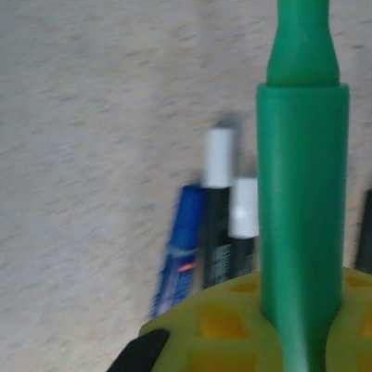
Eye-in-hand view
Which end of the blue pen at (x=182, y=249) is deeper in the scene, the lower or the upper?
the lower end
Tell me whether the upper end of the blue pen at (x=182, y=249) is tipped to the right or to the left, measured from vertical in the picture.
to the right
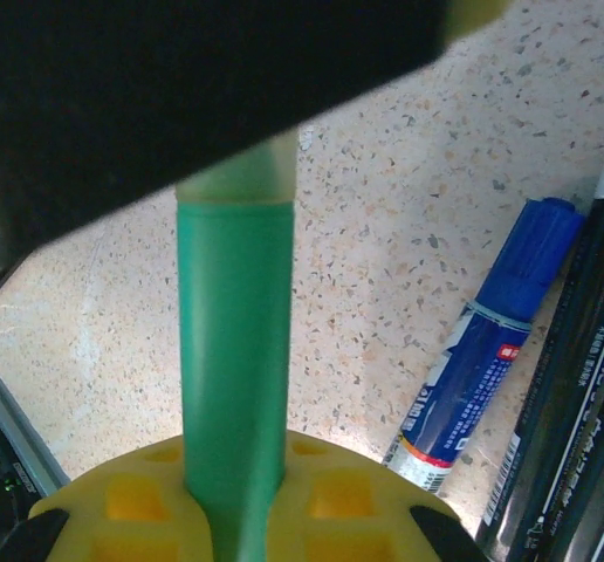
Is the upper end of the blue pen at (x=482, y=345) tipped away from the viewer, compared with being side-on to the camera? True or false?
false
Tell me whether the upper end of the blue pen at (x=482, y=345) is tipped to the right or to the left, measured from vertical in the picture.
to the right
